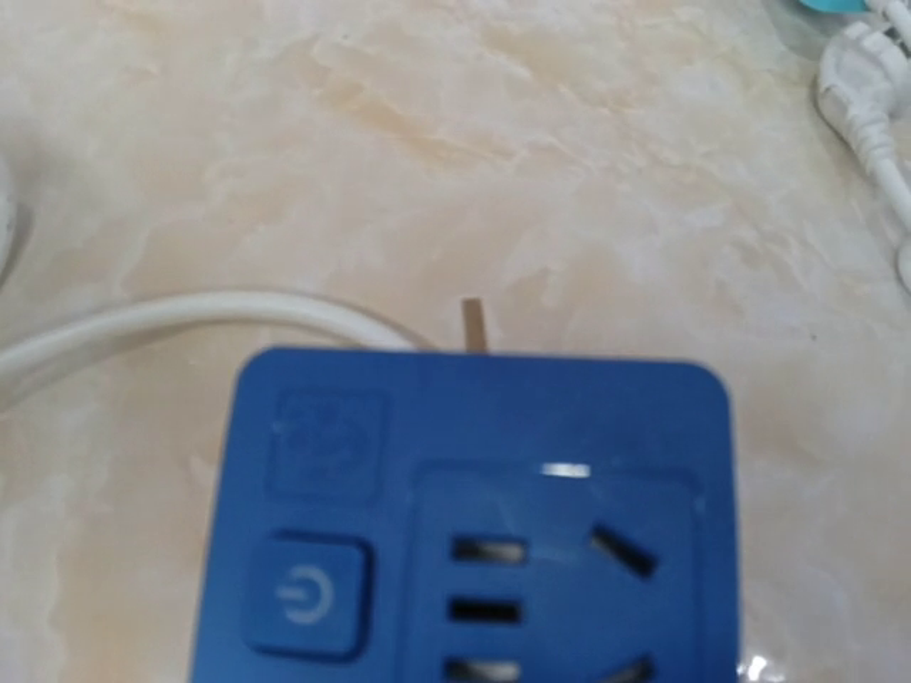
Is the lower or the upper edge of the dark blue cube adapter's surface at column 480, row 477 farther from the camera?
The upper edge

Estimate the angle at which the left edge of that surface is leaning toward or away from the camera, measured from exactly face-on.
Away from the camera by 2°

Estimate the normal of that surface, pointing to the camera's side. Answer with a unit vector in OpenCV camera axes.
(-0.07, -0.38, -0.92)

